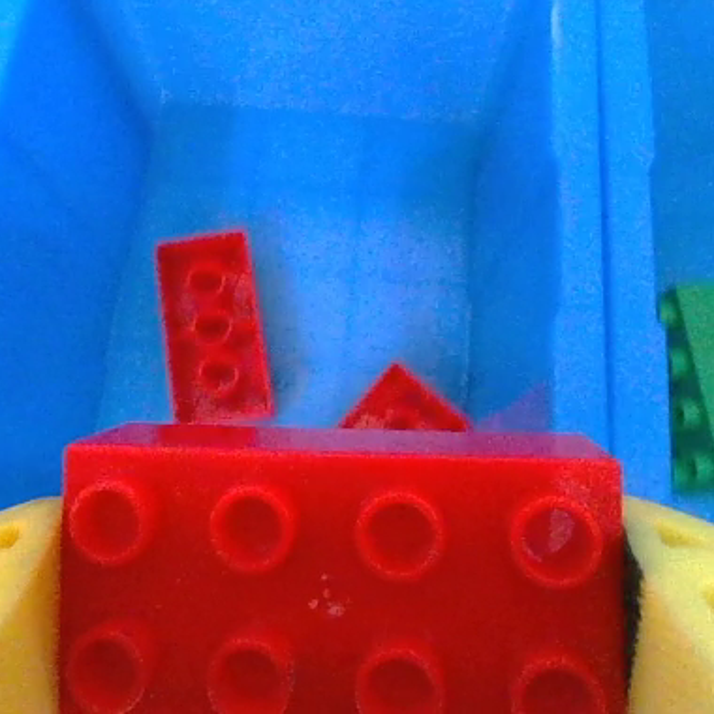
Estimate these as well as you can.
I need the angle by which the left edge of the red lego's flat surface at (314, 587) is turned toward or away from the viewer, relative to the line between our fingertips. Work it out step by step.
Normal (right, down, forward): [0.00, 0.08, -1.00]
Line between the fingertips: [1.00, -0.01, 0.03]
Result: away by 2 degrees
